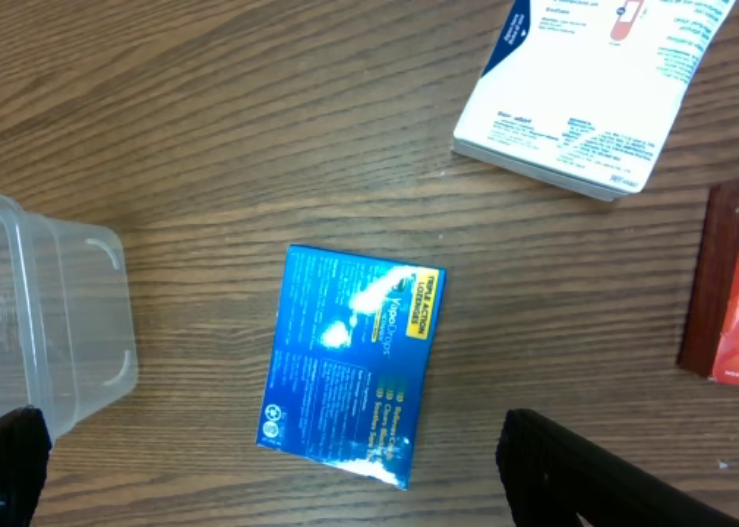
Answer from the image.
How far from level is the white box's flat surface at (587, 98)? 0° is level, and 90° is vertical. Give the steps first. Normal (right, down, forward): x=-0.22, y=0.00, z=-0.98
Up: x=-0.10, y=0.01, z=-1.00
Result: 7 deg.
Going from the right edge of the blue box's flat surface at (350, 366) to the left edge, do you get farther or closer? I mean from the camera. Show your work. Normal (right, down, forward): x=-0.14, y=0.01, z=-0.99
Result: Farther.
